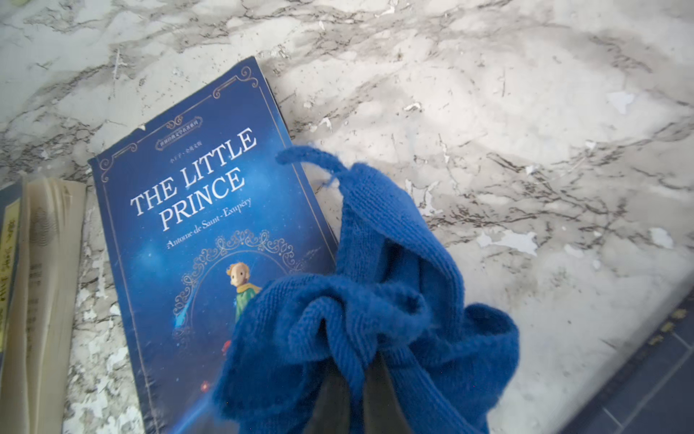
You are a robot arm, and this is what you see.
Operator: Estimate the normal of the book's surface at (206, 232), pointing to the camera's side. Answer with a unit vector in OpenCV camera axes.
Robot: x=-0.16, y=-0.18, z=-0.97
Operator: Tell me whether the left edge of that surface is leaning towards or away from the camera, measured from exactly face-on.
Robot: Away.
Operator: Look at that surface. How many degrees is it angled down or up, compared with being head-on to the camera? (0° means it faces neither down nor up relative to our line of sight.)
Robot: Up by 10°.
